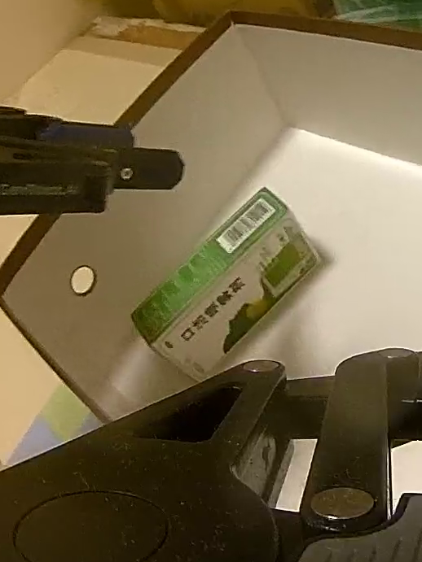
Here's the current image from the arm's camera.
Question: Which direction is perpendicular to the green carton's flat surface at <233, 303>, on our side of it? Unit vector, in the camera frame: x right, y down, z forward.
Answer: x=0.46, y=0.51, z=-0.72

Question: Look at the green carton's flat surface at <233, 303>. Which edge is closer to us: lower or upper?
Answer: Upper.

